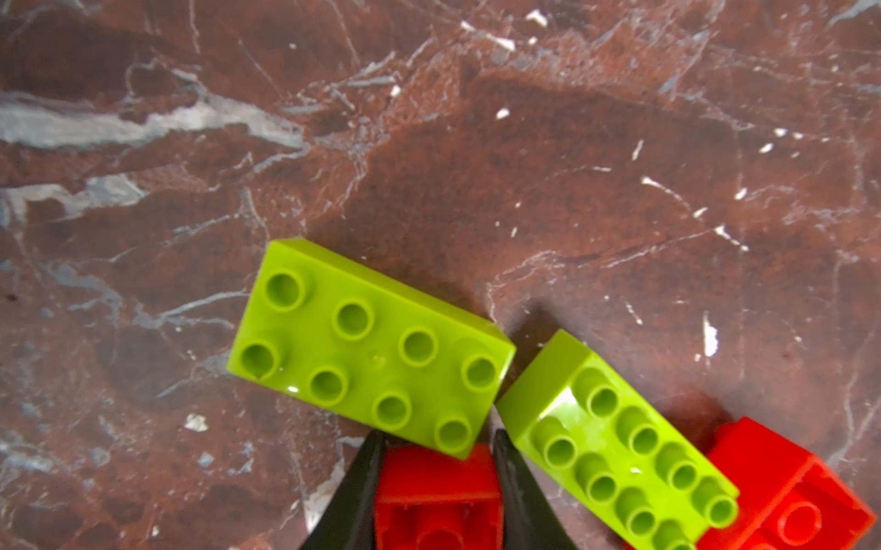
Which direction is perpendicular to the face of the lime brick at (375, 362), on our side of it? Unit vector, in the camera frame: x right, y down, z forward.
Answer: (0.09, 0.12, -0.99)
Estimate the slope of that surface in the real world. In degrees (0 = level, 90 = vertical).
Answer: 1°
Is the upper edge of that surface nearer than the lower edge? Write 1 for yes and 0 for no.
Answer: 1
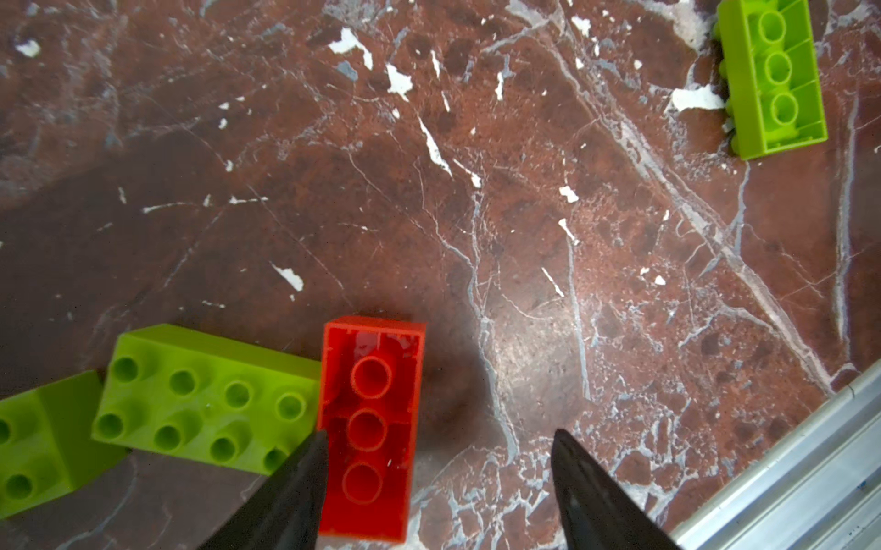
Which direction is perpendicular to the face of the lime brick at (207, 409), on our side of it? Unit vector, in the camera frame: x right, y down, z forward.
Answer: (0.12, -0.01, -0.99)
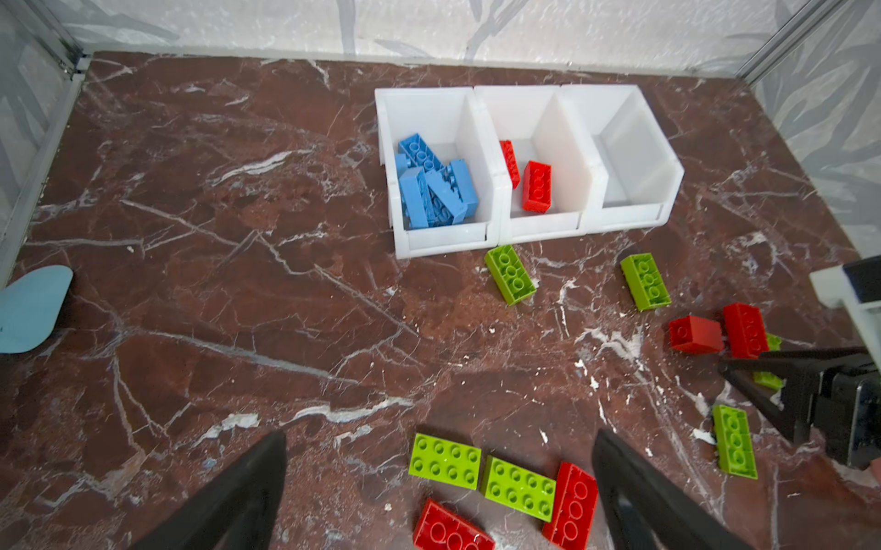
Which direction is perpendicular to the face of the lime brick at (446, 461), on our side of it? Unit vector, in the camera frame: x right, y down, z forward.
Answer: (0.15, -0.38, -0.91)
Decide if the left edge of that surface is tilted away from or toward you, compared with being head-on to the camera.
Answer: Toward
